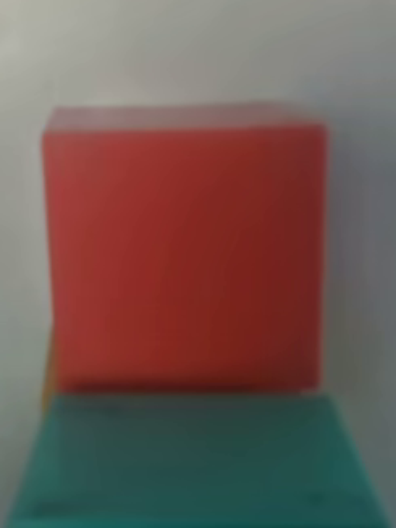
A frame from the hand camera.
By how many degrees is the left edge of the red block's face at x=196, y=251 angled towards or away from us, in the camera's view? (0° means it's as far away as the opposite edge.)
6° towards us
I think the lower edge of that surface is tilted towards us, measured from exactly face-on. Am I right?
no
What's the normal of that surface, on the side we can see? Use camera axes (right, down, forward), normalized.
(0.11, 0.18, -0.98)
